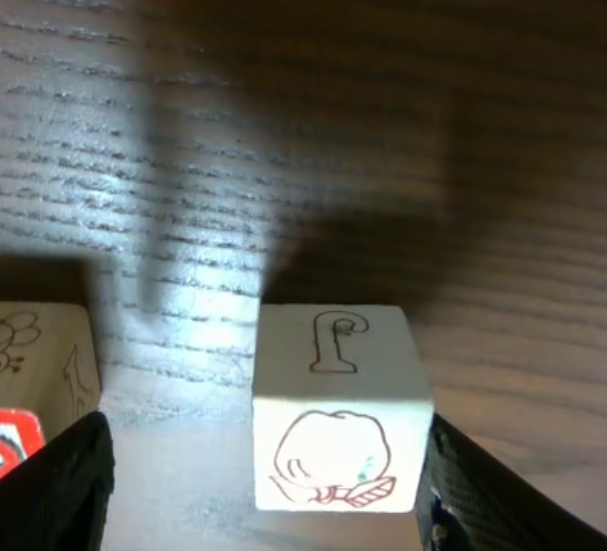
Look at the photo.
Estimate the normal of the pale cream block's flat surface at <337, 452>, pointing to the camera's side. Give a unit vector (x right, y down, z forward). x=0.05, y=0.49, z=-0.87
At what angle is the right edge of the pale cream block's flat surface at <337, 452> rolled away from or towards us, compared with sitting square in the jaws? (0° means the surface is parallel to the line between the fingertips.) 1° towards us.
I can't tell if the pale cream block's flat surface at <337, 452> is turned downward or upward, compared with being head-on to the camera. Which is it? Downward.
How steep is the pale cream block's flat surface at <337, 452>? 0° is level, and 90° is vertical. 4°.
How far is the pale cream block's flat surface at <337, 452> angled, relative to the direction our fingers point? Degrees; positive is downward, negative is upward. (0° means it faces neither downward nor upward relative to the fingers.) 5
